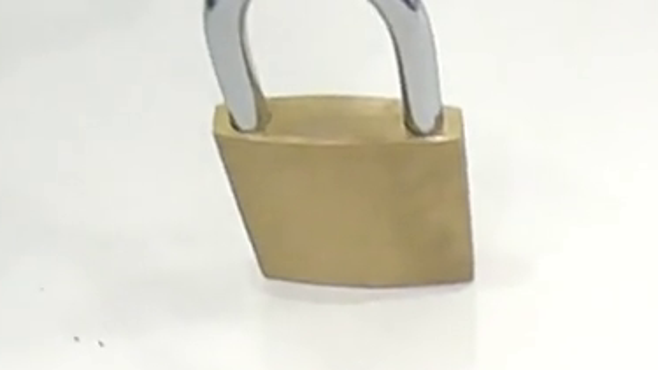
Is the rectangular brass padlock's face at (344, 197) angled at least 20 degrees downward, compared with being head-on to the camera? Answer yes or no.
Yes.
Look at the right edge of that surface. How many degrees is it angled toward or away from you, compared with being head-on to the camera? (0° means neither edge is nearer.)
7 degrees toward.
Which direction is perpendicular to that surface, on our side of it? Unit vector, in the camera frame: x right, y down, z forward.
[-0.11, 0.56, -0.82]
